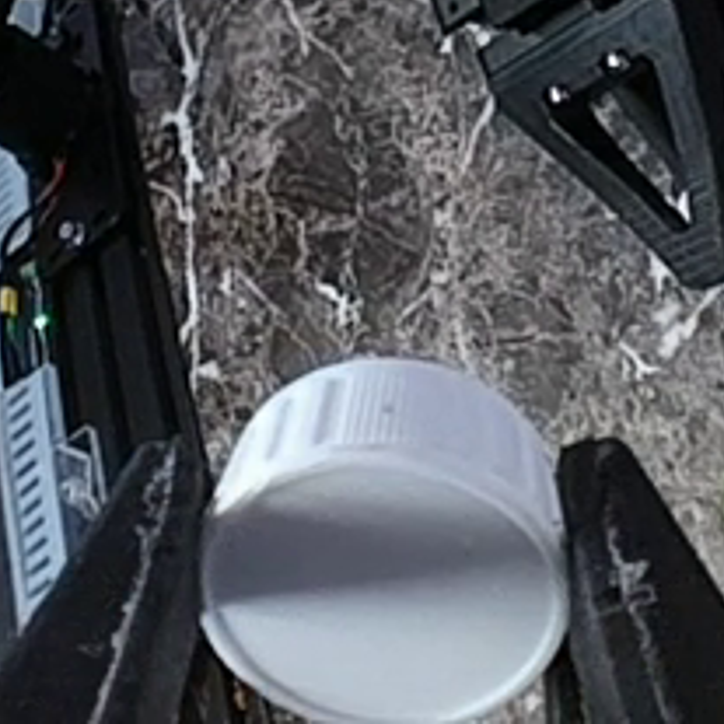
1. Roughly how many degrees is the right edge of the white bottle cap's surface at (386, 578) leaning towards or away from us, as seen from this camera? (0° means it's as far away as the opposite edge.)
9° towards
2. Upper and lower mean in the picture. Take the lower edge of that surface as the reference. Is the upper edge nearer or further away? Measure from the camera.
Nearer
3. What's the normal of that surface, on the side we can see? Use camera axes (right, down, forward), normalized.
x=-0.13, y=0.53, z=-0.84
